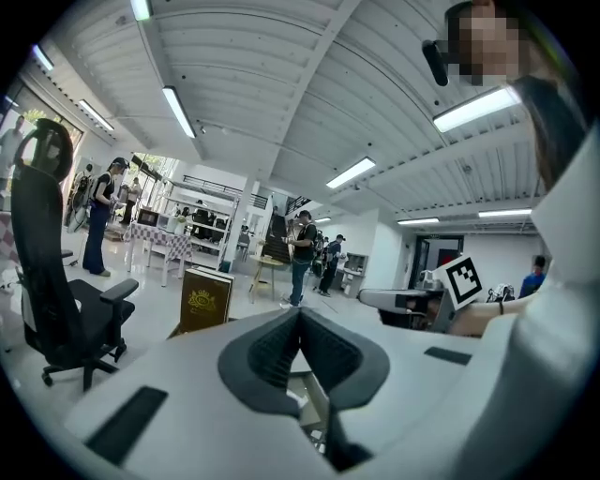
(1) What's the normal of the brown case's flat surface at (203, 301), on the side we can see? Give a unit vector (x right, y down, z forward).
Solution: x=0.24, y=0.00, z=-0.97
